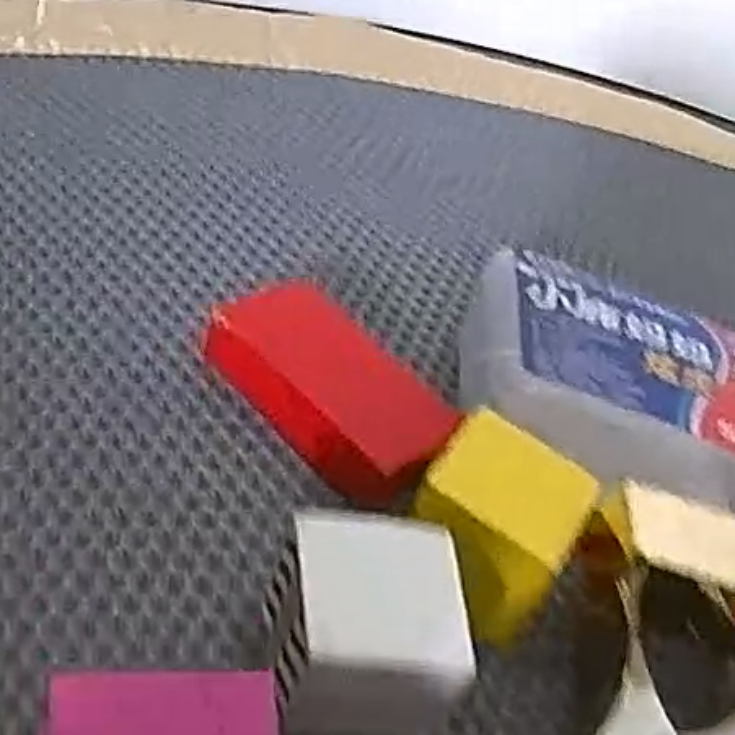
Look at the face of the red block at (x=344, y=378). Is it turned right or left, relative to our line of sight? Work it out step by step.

Normal (right, down, forward): x=0.25, y=-0.69, z=-0.68
Result: right

